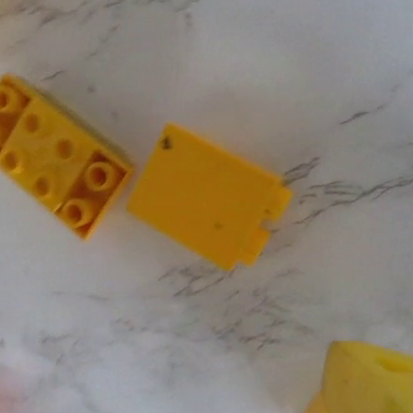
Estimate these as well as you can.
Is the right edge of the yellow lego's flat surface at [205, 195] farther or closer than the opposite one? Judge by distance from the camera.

Closer

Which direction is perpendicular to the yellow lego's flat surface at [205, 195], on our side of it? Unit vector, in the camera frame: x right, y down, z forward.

[-0.22, 0.10, -0.97]

